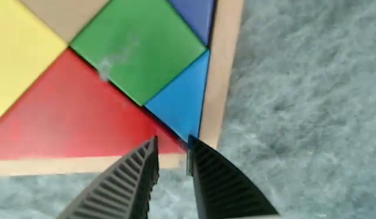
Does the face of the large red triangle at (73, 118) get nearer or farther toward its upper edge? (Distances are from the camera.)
nearer
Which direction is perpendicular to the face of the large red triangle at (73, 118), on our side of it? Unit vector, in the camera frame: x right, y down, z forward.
x=0.19, y=0.56, z=-0.80
